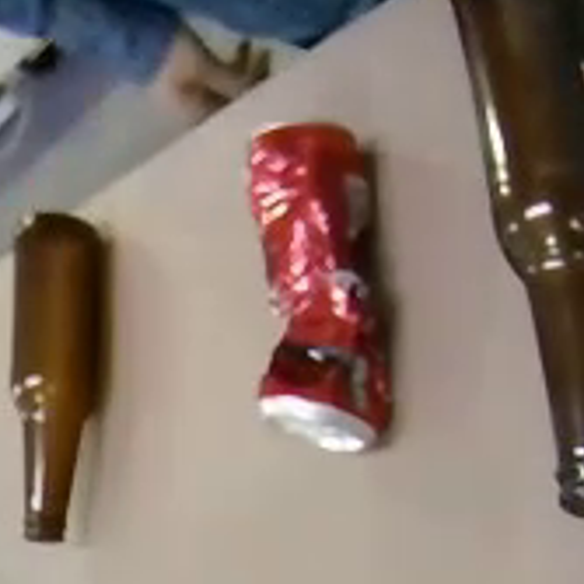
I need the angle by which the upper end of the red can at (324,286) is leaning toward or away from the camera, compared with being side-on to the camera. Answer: away from the camera by 25 degrees
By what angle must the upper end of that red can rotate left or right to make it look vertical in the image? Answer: turn it right by 6 degrees
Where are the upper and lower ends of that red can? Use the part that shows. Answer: (301,125) and (338,449)
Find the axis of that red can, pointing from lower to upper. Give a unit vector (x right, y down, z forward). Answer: (-0.05, -0.91, 0.42)
